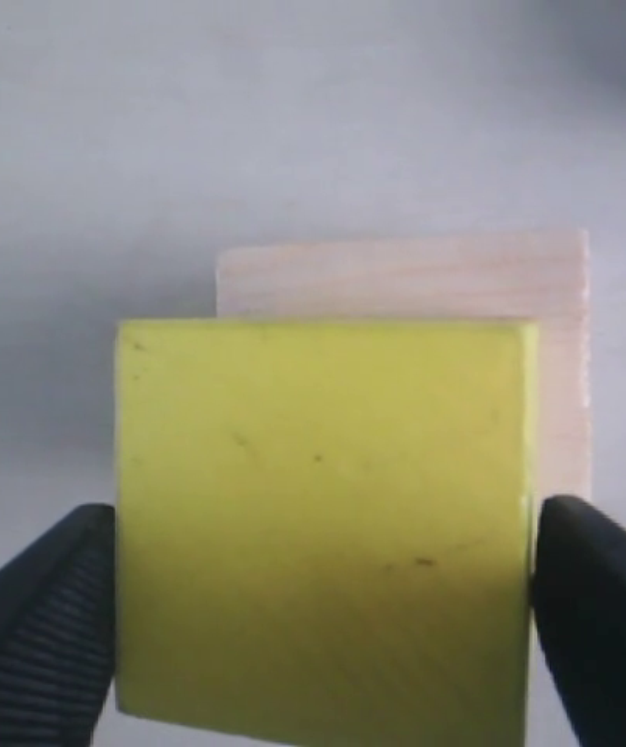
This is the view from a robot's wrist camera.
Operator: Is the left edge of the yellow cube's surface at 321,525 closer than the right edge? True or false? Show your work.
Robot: Normal (right, down, forward): x=-0.22, y=0.03, z=-0.97
Result: false
